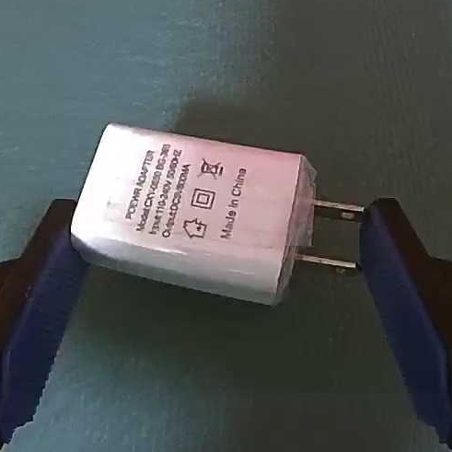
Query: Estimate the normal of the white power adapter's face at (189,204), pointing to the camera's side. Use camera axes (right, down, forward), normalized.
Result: (-0.06, -0.27, -0.96)
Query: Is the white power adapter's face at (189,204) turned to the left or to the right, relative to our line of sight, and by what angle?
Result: To the left by 7 degrees
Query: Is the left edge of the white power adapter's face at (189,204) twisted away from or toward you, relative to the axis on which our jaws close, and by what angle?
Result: Away from me by 4 degrees
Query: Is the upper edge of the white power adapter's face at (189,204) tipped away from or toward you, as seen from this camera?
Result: Away from me
